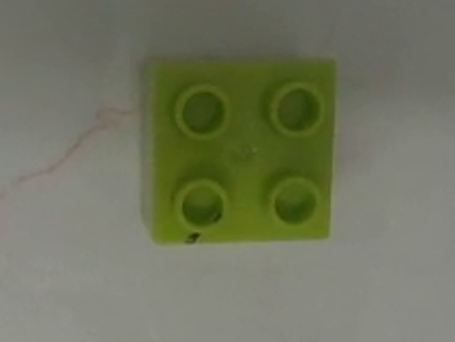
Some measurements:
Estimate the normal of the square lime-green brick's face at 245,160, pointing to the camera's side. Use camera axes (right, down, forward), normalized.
[0.21, 0.14, -0.97]
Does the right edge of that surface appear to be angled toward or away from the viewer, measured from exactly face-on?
away
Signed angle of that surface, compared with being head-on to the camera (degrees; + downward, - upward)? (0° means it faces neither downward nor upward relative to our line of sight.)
8
